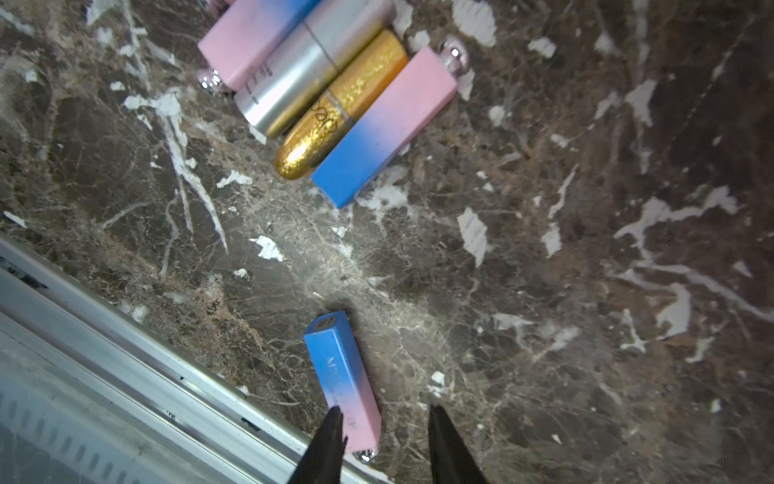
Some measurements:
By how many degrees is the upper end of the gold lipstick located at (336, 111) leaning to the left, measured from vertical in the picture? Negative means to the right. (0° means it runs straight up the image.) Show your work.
Ends: upper (397, 38); lower (282, 176)
Result: -40

